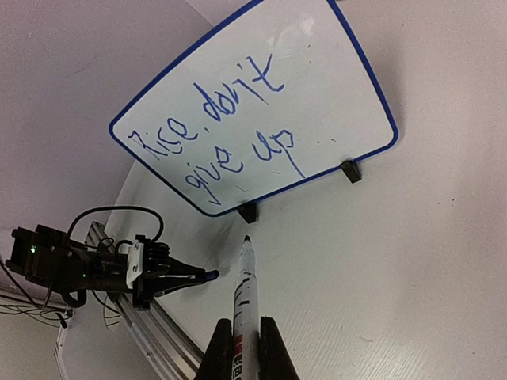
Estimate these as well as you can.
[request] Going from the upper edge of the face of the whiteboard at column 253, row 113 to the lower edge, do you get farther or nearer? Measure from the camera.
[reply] farther
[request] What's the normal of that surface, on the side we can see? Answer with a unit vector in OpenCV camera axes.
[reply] x=-0.12, y=0.73, z=-0.67
